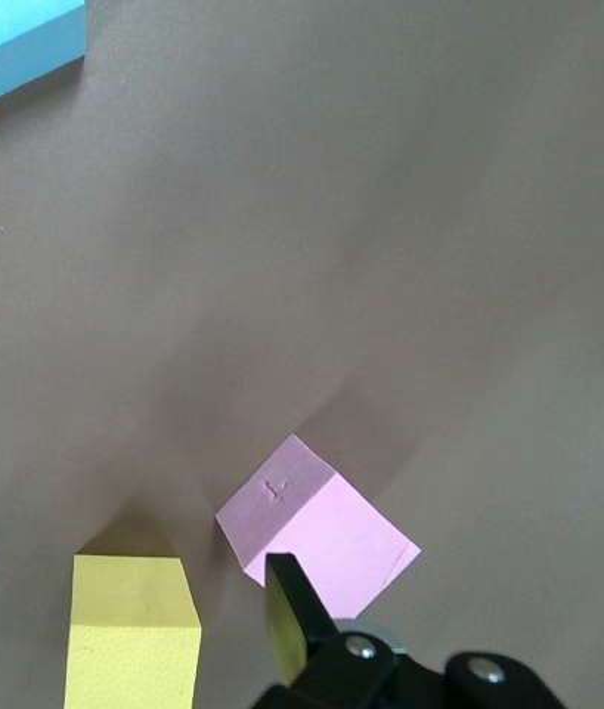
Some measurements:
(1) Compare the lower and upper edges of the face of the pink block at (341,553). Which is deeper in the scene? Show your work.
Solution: Normal (right, down, forward): (0.33, 0.19, -0.93)
Result: lower
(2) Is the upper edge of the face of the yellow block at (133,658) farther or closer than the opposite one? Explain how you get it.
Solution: Normal (right, down, forward): (0.36, 0.10, -0.93)
Result: closer
